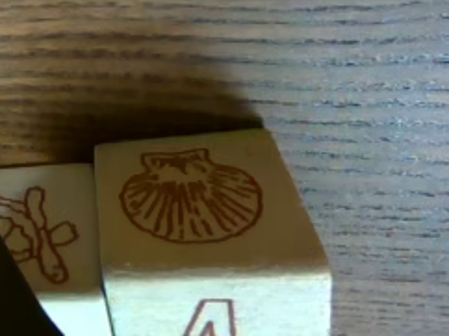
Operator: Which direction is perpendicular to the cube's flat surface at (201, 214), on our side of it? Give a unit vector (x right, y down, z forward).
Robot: (0.01, -0.76, -0.65)
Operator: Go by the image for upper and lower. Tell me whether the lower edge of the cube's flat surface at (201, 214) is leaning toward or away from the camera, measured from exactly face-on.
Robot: toward
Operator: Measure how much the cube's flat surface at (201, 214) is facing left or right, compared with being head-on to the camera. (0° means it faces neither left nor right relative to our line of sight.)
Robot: 0°
